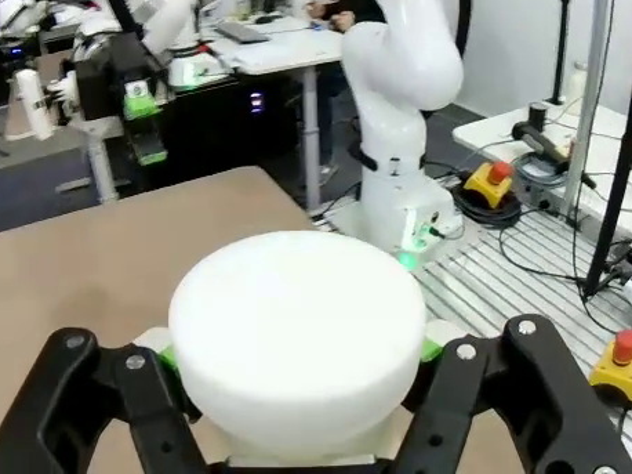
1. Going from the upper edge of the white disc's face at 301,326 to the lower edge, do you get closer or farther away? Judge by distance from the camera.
closer
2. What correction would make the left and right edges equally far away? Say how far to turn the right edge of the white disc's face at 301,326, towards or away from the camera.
turn it 4 degrees away from the camera
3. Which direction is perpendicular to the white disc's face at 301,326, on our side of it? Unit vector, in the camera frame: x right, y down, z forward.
x=-0.04, y=-0.81, z=-0.58
